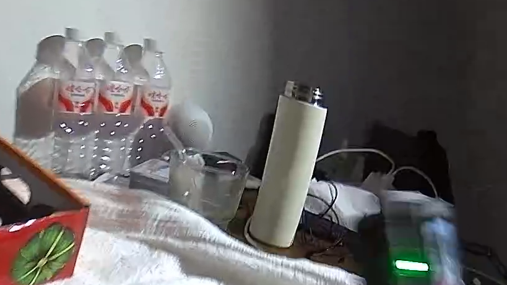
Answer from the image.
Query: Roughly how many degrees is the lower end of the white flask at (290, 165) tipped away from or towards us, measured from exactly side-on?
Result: 9° away
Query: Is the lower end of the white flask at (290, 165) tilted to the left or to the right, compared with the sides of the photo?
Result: Left
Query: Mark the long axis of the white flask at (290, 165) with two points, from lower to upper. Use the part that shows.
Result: (268, 244) and (307, 85)
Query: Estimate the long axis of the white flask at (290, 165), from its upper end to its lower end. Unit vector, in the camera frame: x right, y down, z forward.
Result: (-0.24, 0.96, 0.13)
